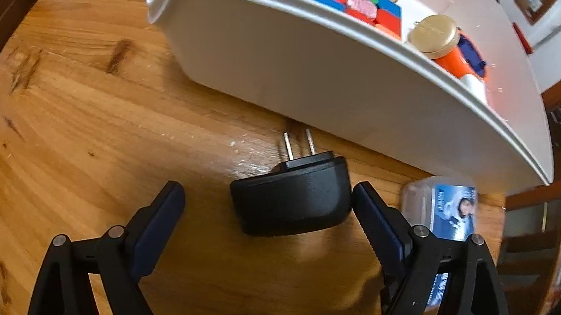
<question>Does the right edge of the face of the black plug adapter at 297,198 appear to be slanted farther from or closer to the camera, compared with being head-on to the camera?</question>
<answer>Farther from the camera.</answer>
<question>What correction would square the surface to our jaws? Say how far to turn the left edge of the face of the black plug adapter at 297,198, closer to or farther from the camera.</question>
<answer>Turn it 5 degrees farther from the camera.</answer>
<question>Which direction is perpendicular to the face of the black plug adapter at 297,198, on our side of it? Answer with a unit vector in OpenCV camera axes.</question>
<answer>[0.17, -0.08, -0.98]</answer>
